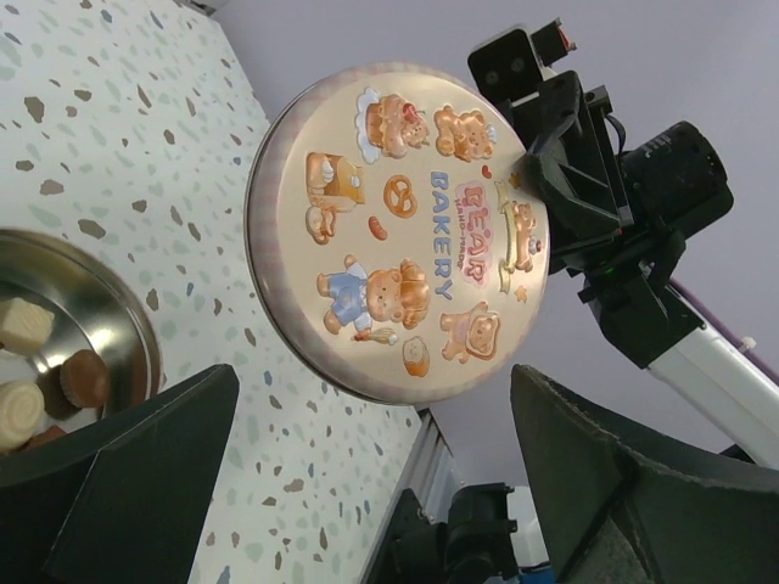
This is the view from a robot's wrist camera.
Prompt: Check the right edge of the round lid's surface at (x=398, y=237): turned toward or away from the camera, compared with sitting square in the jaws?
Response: away

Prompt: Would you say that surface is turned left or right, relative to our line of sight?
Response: right

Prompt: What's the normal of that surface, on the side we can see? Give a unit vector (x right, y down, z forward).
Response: (0.50, -0.04, -0.86)

